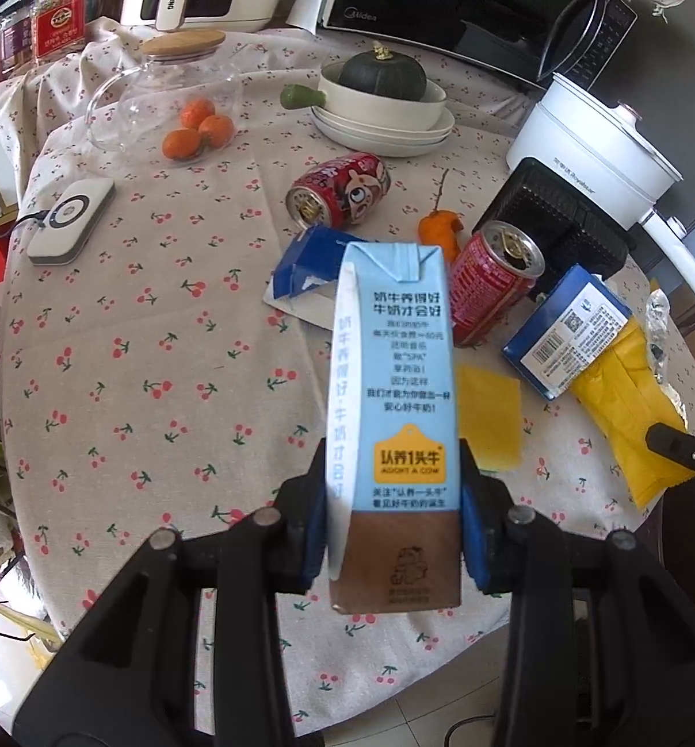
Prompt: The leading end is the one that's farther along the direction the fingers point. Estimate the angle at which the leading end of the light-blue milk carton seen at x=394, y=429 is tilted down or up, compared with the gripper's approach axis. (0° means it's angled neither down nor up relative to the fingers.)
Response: 56° up

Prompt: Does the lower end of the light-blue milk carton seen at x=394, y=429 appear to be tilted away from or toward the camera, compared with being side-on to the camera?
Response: toward

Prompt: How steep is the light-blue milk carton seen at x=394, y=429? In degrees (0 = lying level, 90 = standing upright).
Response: 8°

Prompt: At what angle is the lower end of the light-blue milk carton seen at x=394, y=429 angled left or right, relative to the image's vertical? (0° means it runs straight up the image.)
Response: 0°

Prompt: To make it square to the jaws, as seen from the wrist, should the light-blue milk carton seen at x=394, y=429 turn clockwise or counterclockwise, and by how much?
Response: 0°

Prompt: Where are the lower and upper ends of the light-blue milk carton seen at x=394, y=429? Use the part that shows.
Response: x=395, y=614 and x=393, y=241

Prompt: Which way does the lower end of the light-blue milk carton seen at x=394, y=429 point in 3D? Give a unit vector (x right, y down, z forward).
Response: (-0.03, 0.96, -0.29)

